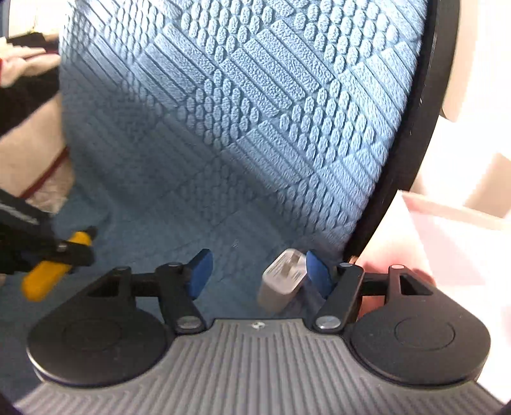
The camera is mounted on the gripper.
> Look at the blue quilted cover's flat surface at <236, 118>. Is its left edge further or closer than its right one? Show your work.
Normal (right, down, forward): [-0.20, 0.56, -0.81]
Result: Further
